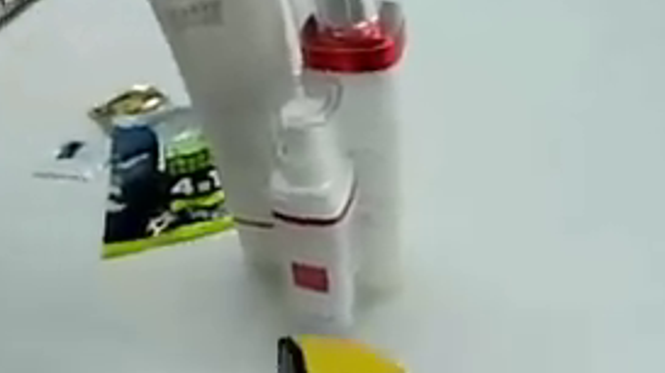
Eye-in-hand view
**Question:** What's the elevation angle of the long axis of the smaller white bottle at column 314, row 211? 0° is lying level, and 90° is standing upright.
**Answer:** 84°.

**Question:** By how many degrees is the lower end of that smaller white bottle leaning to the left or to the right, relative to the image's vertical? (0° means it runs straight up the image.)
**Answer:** Right by 7°.

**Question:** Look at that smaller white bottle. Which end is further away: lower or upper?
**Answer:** Lower.

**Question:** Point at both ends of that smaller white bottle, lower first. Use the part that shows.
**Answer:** column 322, row 328 and column 296, row 94

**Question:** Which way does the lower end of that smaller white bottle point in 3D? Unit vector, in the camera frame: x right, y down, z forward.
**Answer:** [0.10, 0.81, 0.57]

